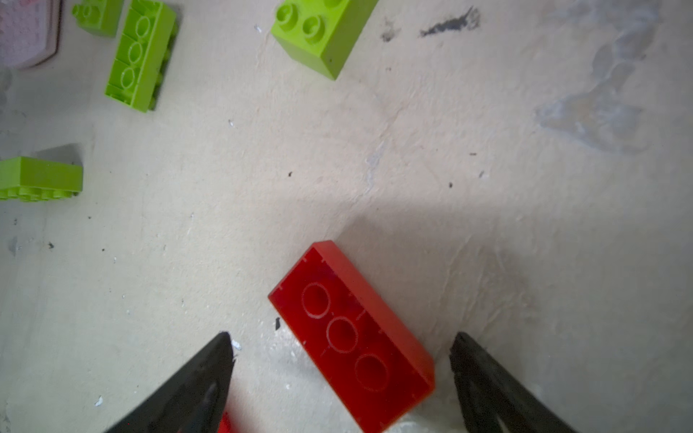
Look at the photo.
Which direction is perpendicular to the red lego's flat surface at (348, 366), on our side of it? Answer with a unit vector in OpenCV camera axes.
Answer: [-0.34, -0.11, -0.94]
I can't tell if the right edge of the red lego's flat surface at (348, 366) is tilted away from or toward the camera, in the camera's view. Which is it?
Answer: Toward.
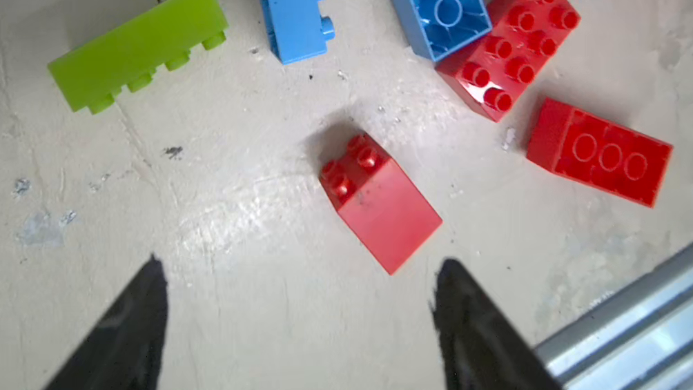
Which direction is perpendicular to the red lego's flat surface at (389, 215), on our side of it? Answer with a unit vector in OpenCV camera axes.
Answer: [0.28, 0.39, -0.88]
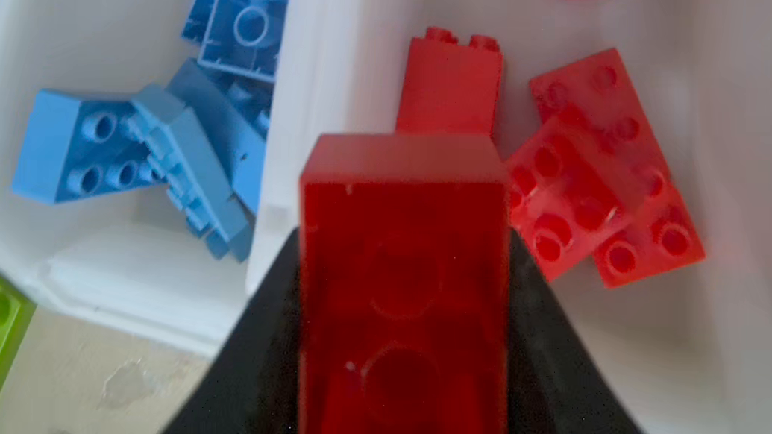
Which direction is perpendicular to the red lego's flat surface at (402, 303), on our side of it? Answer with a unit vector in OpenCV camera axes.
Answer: [-0.03, 0.35, -0.94]
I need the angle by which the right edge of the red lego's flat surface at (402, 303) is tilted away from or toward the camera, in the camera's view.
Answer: 0 degrees.
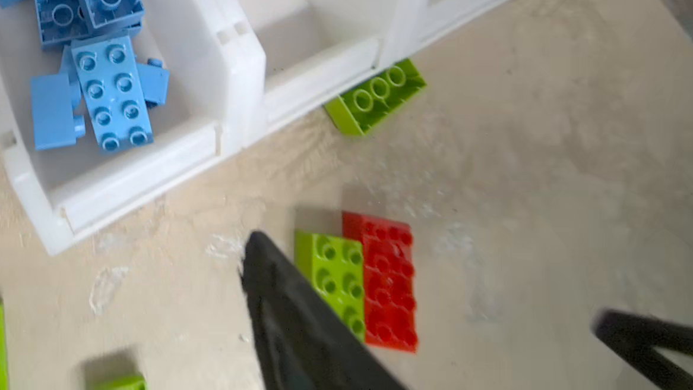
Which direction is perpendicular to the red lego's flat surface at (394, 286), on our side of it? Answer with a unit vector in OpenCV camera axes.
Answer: [0.54, 0.00, -0.84]
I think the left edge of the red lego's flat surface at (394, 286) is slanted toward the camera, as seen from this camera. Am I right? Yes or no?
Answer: Yes.
